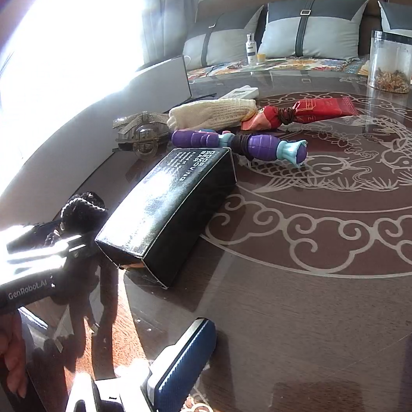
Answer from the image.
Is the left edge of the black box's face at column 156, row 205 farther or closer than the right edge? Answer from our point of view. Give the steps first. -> Normal (right, down, forward): x=-0.31, y=-0.72, z=-0.62
Result: Farther.
